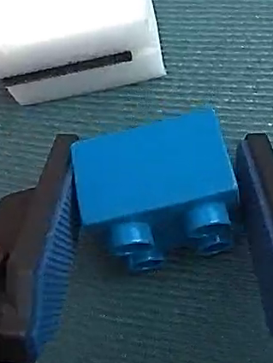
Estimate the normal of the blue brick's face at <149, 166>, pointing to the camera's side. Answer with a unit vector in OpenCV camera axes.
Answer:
[-0.22, -0.38, -0.90]
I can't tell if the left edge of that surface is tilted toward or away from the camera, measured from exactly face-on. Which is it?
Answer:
Away.
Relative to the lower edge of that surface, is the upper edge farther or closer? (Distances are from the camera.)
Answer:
Farther.
